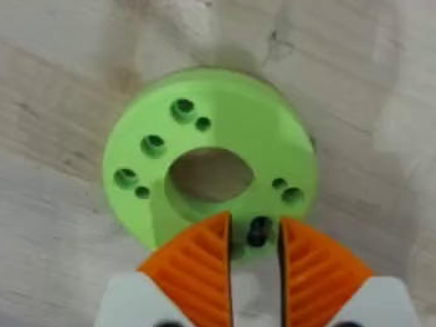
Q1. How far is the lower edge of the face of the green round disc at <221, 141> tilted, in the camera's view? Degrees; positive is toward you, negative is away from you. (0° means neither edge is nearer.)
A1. -24

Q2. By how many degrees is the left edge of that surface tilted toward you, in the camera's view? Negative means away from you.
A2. -2

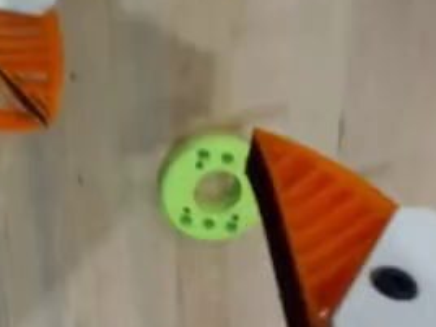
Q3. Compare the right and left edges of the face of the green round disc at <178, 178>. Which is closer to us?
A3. Left

